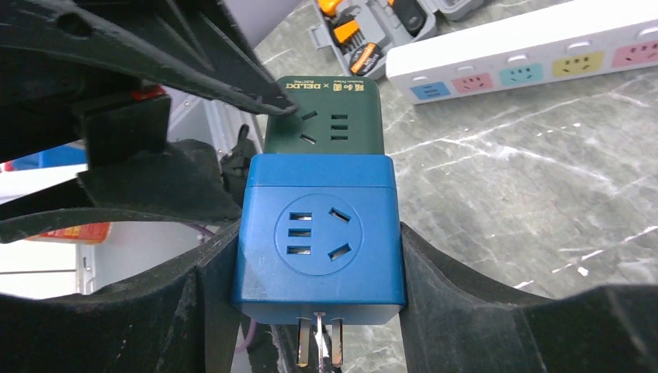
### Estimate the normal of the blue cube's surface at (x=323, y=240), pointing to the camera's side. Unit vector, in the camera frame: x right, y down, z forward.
(-0.02, -0.44, -0.90)

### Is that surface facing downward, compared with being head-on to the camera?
no

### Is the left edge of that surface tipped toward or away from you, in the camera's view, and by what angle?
away from me by 2 deg

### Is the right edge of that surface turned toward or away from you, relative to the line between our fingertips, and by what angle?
0 deg

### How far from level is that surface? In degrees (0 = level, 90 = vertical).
33 deg

